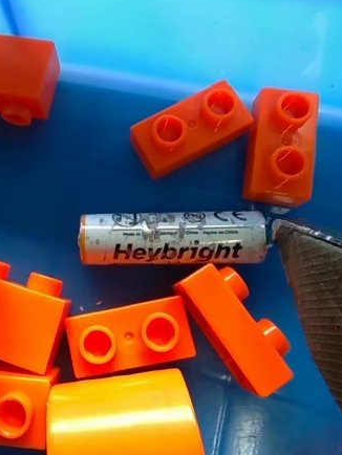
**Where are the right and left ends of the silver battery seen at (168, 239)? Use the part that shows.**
(267, 236) and (78, 241)

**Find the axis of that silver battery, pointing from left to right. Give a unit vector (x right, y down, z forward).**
(0.98, -0.03, 0.21)

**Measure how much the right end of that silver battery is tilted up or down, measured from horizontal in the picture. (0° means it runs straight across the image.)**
1° up

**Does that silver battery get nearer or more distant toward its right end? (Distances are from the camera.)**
more distant

